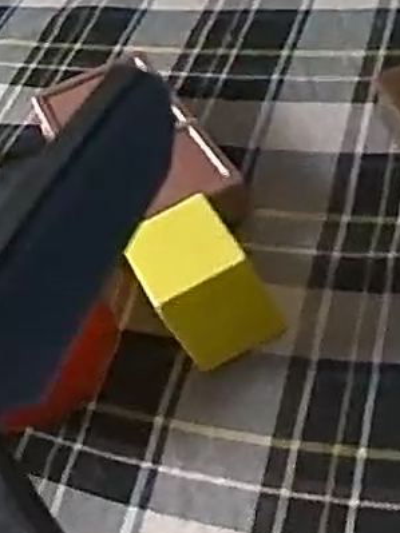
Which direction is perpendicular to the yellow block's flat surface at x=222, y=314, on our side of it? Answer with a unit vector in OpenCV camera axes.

(0.35, 0.59, -0.73)

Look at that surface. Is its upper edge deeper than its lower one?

no

